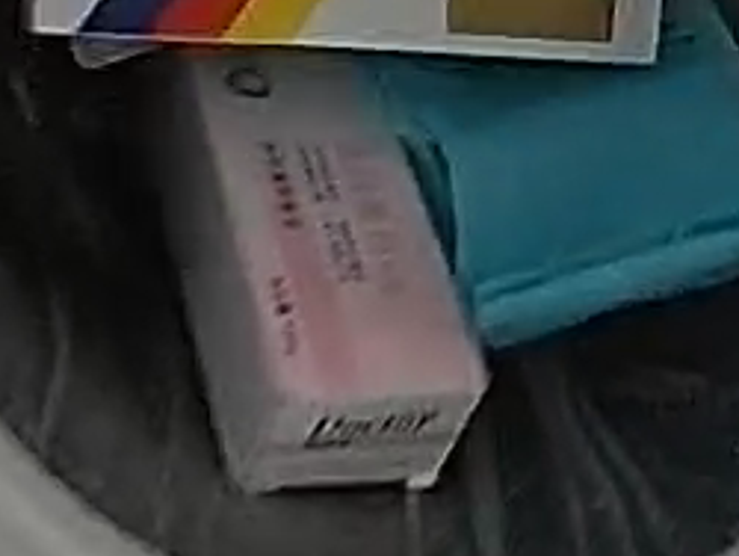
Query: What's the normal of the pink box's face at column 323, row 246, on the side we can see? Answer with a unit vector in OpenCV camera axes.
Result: [0.26, -0.57, -0.78]
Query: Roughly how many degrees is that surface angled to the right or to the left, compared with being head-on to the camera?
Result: To the right by 17°.
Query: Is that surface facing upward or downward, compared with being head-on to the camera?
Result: Upward.
